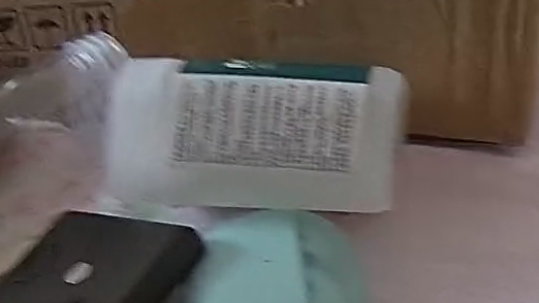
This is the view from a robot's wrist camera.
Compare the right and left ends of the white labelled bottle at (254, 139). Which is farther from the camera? The left end.
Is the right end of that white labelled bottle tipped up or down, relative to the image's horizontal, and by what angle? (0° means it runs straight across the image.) 5 degrees down.
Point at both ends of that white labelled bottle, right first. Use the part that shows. (403, 154) and (106, 128)
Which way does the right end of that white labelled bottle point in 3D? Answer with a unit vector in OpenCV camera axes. [0.97, 0.10, -0.21]
